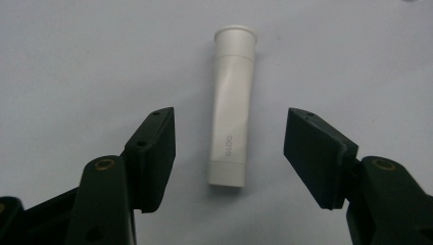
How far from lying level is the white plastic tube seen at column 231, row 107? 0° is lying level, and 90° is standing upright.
4 degrees
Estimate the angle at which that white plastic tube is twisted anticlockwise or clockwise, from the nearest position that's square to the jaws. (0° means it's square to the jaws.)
3 degrees clockwise
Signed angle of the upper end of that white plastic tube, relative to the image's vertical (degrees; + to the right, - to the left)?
3
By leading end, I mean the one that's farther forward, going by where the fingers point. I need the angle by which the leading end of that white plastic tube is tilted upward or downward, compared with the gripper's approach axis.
63 degrees upward
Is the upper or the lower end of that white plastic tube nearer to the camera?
the lower end
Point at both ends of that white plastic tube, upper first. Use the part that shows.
column 234, row 25 and column 227, row 185
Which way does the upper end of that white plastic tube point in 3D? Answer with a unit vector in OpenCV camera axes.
(0.05, -0.99, 0.14)
